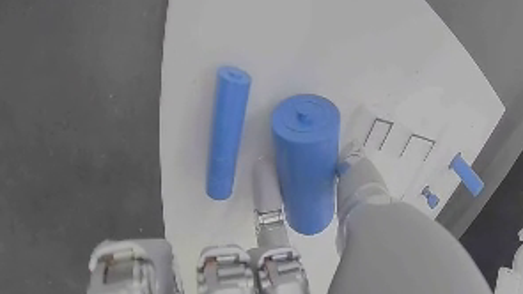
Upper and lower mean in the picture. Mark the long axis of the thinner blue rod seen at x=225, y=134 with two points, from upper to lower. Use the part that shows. x=235, y=68 and x=218, y=199
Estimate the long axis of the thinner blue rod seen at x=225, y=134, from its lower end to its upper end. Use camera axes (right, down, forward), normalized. (0.21, -0.81, -0.54)
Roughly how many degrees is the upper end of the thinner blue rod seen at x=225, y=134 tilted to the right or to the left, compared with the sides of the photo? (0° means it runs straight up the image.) 7 degrees to the right
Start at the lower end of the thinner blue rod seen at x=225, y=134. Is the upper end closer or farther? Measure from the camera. closer
